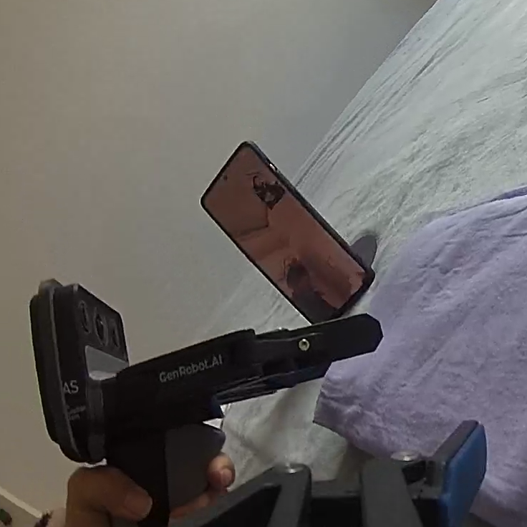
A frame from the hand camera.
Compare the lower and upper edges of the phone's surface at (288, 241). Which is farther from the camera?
the lower edge
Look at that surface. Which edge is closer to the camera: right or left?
the right edge
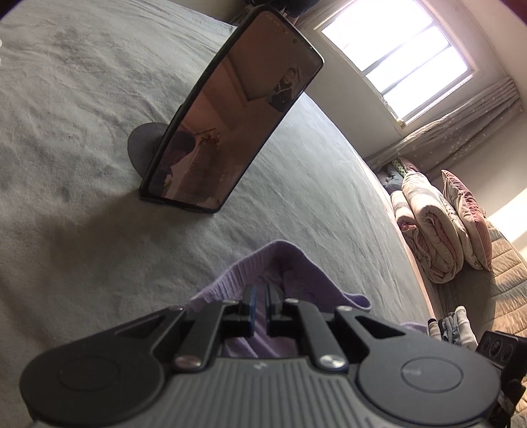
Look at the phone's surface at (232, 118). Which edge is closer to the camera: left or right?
the left edge
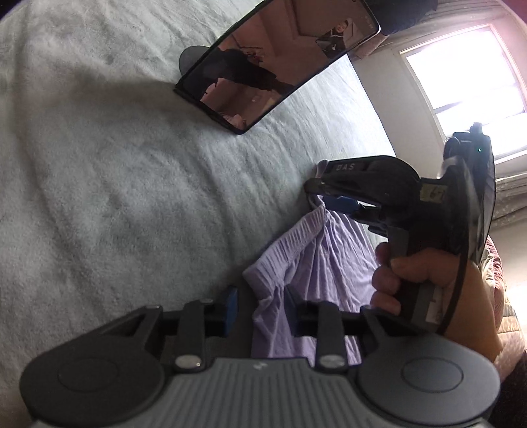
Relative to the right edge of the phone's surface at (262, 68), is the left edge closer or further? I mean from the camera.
closer
